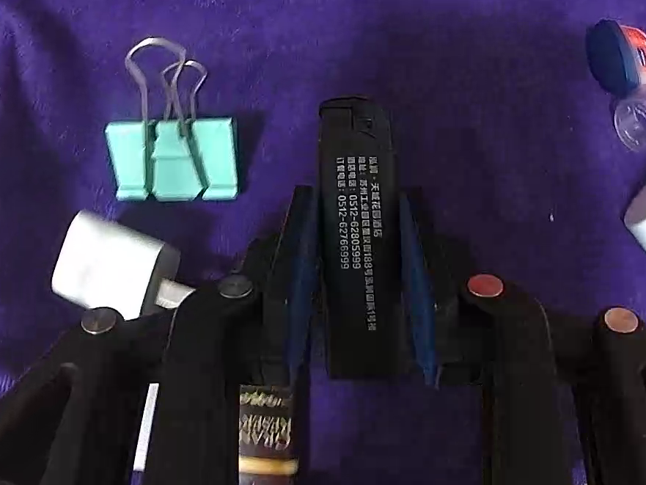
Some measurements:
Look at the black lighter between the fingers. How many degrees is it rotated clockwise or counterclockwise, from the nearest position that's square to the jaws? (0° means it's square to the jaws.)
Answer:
counterclockwise by 7°
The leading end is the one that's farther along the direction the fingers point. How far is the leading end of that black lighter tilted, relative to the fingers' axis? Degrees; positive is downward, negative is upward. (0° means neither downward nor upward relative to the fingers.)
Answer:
-49
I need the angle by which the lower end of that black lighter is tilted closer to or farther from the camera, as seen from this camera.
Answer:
closer to the camera by 6°
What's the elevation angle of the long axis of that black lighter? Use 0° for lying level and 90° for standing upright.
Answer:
4°
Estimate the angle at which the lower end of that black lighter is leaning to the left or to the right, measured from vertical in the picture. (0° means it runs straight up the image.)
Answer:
to the right by 5°
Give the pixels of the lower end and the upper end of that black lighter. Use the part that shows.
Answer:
(373, 381) and (346, 97)
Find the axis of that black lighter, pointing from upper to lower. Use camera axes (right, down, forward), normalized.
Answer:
(0.07, 0.99, -0.10)
